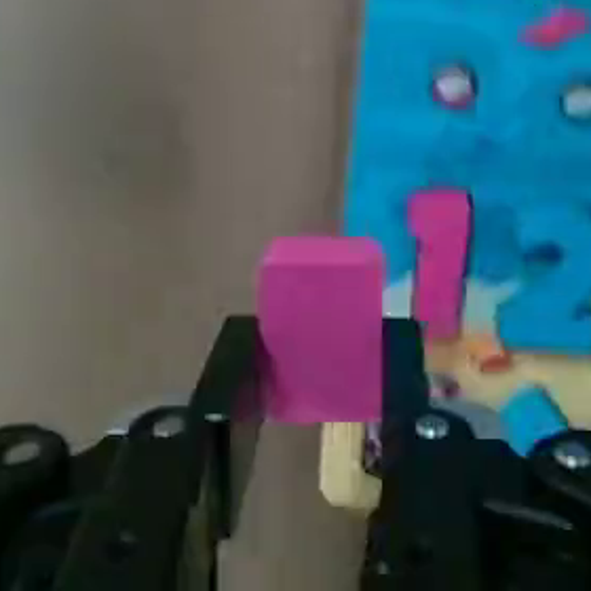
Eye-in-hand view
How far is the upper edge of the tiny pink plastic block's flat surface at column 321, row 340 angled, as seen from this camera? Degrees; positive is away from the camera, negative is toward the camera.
-25

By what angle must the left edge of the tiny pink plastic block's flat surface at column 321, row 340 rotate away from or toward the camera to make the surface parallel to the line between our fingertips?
0°

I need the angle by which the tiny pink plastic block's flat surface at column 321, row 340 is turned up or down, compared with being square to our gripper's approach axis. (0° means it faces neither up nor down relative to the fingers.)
1° down

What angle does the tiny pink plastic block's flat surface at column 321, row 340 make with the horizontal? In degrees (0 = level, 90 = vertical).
4°

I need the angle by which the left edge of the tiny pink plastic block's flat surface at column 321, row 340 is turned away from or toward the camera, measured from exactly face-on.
4° away from the camera

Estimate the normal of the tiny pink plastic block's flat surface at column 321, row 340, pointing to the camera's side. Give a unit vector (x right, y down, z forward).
(-0.10, 0.37, -0.92)

